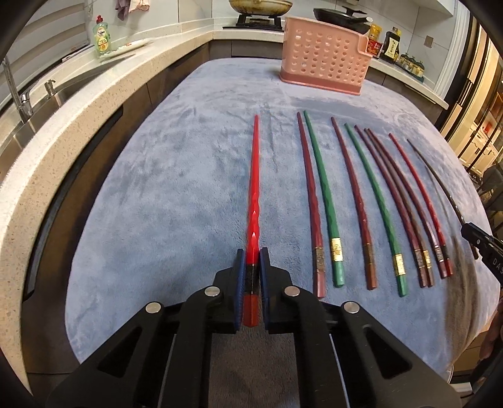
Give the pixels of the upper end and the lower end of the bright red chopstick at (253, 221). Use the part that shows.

(256, 114) and (250, 326)

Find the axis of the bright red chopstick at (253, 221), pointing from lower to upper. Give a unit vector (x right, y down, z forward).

(0.03, -0.79, 0.61)

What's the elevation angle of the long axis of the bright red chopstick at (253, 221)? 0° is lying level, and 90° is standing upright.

5 degrees

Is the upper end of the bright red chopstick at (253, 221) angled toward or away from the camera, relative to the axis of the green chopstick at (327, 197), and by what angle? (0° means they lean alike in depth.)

Away by 4 degrees

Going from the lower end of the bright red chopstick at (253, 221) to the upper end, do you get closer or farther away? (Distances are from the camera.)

Farther away

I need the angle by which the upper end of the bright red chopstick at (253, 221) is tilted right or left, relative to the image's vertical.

Right by 2 degrees

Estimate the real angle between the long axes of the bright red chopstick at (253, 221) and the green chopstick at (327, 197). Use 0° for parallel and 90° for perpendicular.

4 degrees

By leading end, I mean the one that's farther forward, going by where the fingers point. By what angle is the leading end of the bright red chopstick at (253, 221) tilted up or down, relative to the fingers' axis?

Up by 37 degrees

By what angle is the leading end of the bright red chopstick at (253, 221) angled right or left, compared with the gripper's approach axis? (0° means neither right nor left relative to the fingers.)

Right by 2 degrees

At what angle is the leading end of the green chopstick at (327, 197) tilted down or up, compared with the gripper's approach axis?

Up by 41 degrees

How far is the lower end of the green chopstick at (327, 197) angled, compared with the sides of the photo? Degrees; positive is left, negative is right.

-11

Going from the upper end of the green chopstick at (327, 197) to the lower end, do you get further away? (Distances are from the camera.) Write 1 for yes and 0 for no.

0

